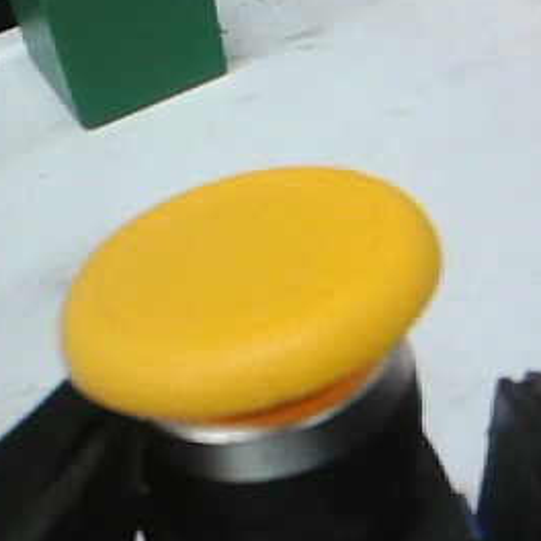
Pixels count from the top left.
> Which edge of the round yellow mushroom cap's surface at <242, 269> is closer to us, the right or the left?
the right edge
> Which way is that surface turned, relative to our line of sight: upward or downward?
upward
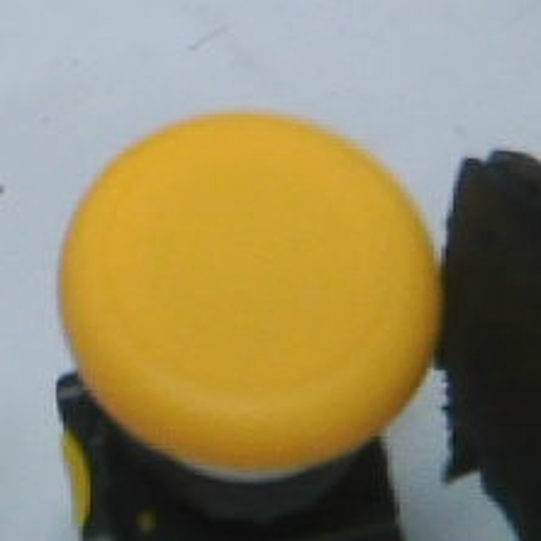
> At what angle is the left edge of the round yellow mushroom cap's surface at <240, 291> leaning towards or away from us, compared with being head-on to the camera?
2 deg towards us
